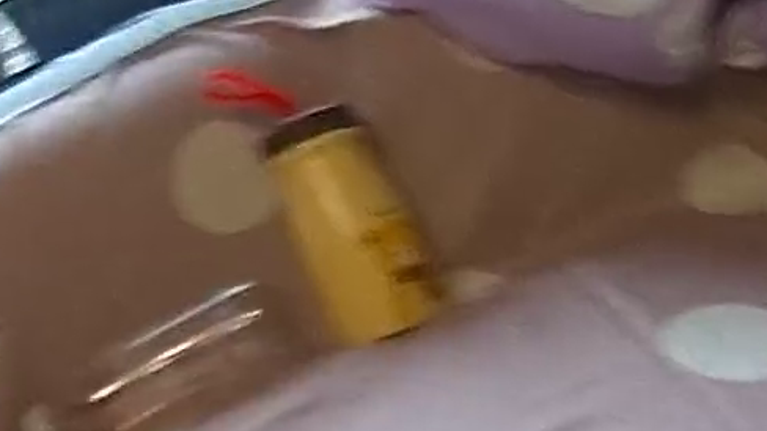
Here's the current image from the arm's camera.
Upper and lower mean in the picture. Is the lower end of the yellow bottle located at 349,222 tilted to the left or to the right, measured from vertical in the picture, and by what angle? To the right by 21°
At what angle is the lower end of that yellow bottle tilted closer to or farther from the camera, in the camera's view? Closer to the camera by 12°
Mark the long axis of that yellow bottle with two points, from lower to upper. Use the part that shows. 392,335 and 305,111
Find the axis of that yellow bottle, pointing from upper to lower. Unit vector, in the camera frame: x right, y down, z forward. (0.34, 0.92, -0.20)
